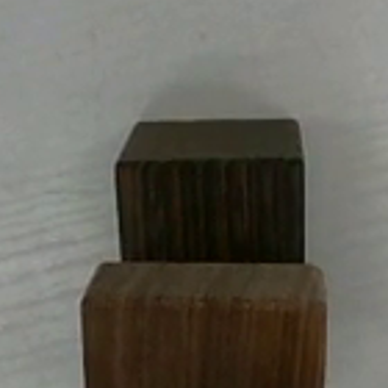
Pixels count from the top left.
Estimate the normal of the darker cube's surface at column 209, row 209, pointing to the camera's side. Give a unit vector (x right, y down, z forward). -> [-0.10, 0.20, -0.98]
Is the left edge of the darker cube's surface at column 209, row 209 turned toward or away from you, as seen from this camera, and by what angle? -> 5 degrees away from me
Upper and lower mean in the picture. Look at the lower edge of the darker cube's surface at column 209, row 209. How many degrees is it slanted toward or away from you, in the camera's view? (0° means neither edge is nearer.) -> 12 degrees away from me
